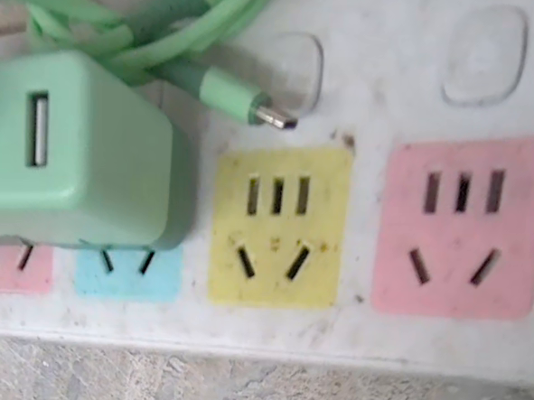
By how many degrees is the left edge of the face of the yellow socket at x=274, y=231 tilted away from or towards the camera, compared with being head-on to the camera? 19 degrees away
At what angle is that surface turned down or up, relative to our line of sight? 12 degrees up
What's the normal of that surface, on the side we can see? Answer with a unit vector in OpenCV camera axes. (-0.34, -0.24, -0.91)
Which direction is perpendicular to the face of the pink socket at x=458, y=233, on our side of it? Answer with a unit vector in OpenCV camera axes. (-0.34, -0.24, -0.91)
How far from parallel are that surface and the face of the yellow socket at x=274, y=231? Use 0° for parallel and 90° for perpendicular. 1 degree
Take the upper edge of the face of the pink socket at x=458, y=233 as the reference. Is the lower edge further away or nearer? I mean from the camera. nearer
